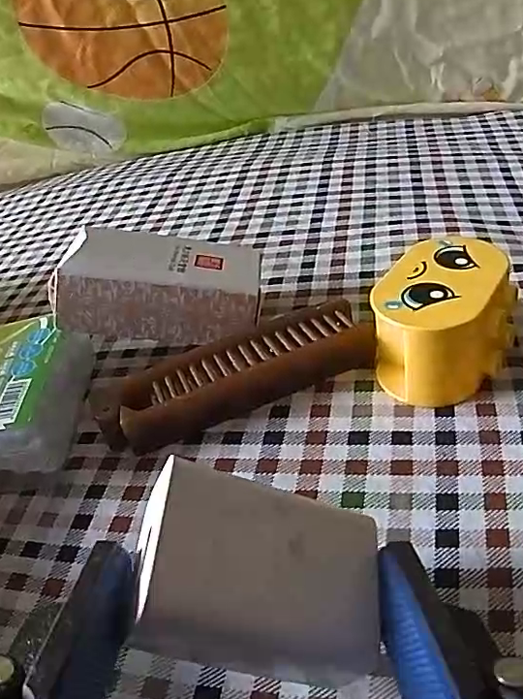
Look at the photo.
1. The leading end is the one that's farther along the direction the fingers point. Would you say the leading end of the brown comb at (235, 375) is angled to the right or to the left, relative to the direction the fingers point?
right
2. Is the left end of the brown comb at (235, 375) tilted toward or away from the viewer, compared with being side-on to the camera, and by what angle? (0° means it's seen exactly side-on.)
toward by 11°
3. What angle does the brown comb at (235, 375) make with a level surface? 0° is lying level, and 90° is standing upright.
0°
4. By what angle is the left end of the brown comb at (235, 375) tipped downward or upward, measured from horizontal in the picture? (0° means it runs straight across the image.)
down by 23°
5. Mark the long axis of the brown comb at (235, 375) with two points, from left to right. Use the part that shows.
(100, 434) and (371, 318)
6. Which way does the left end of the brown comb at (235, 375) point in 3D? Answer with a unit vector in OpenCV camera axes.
(-0.90, 0.38, -0.23)
